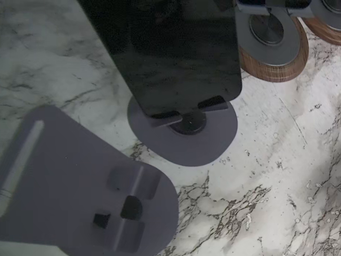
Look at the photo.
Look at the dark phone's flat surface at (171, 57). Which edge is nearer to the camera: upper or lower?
upper
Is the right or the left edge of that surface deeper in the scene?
right
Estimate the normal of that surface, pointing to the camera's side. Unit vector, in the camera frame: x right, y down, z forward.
x=0.27, y=0.70, z=-0.66
